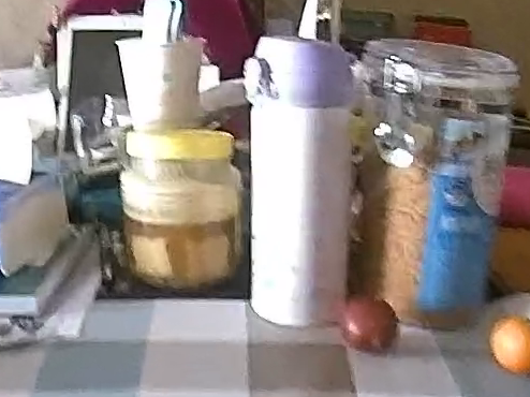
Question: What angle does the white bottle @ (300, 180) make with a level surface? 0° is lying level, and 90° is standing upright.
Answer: 87°

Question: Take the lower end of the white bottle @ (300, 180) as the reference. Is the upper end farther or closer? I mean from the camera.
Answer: Closer

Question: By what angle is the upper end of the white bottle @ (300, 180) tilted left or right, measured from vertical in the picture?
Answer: Left by 1°

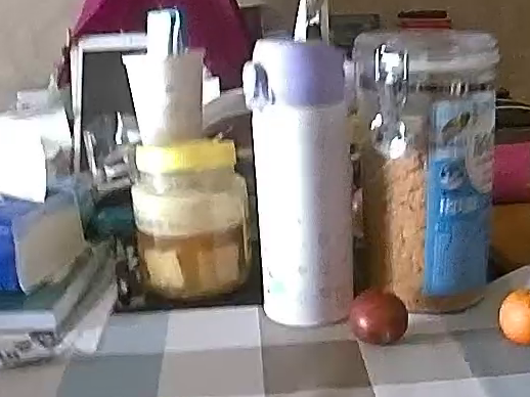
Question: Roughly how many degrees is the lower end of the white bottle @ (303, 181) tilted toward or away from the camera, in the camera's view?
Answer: Away by 14°

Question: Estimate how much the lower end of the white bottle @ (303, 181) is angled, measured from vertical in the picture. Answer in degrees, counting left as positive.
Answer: -2

